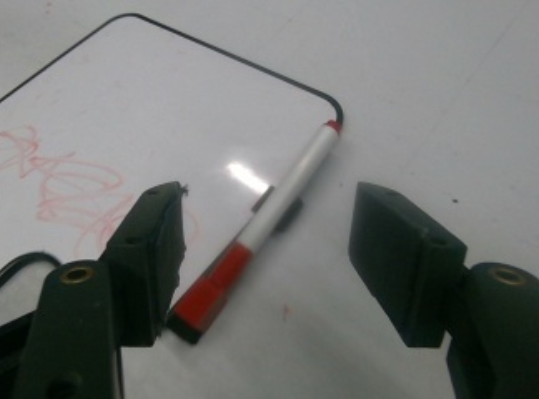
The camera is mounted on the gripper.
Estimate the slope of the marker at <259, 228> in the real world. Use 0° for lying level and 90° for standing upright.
1°.
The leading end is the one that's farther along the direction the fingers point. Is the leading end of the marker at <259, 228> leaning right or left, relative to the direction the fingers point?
Right.
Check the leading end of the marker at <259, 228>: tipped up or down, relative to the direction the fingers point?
Up.
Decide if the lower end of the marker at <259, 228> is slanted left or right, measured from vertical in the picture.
Left.
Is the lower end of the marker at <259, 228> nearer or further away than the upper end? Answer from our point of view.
Nearer.
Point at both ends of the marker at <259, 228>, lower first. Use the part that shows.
<178, 335> and <338, 123>
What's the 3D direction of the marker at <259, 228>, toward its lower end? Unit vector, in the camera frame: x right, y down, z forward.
(-0.56, 0.73, -0.41)
